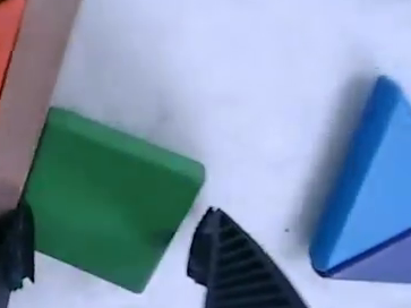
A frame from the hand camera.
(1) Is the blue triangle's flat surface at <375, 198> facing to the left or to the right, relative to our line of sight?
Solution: Right.
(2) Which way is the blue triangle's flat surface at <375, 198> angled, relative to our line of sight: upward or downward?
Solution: Down.
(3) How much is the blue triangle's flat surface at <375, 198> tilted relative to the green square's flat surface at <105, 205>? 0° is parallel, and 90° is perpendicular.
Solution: 4 degrees.
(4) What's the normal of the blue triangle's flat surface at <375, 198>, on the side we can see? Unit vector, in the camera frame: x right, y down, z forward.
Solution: [0.24, 0.48, -0.85]
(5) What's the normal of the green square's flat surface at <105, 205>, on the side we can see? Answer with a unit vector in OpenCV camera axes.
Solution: [0.16, 0.47, -0.87]
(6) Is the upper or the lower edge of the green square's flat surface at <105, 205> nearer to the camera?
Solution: Upper.
